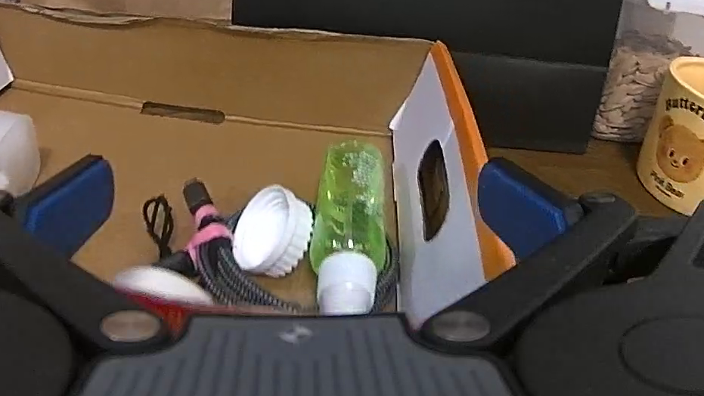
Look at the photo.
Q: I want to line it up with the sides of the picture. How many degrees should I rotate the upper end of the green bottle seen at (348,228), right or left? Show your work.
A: Ends: upper (355,141); lower (340,315)
Result: turn it left by 5 deg
